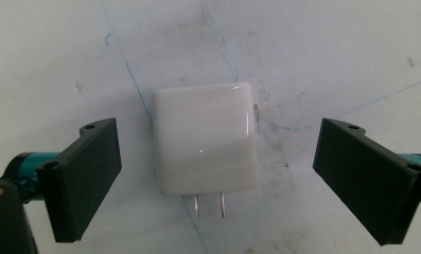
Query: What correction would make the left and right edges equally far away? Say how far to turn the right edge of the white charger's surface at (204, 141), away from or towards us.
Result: Turn it away from us by 2 degrees.
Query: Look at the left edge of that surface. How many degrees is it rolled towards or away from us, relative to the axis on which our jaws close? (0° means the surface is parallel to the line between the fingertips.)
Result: Away by 4 degrees.
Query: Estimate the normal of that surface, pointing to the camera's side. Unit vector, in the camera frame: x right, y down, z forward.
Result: (0.00, -0.03, -1.00)
